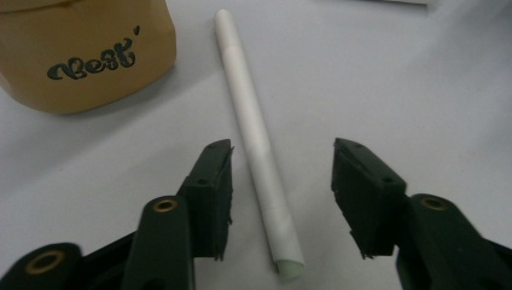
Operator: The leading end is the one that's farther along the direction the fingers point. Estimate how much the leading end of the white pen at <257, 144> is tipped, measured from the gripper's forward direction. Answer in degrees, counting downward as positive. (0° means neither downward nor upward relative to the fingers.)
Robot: -51
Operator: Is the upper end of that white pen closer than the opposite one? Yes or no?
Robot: no
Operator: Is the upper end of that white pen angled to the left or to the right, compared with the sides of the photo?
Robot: to the left
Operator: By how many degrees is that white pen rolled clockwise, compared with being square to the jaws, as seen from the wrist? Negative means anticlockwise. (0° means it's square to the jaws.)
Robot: -19
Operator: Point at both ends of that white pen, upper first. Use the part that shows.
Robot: <219, 10> and <294, 278>
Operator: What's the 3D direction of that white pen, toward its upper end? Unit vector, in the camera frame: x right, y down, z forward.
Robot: [-0.25, -0.91, 0.34]
